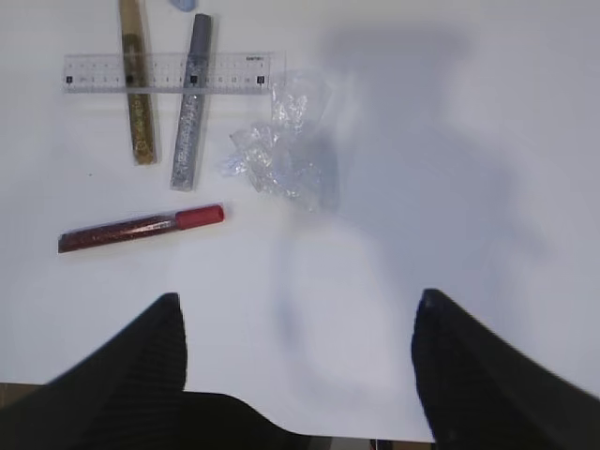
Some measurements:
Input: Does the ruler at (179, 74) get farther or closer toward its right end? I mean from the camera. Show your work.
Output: Ends: right (285, 74); left (60, 73)
Axis, left to right (right, down, forward): x=0.99, y=0.05, z=-0.16
Result: closer
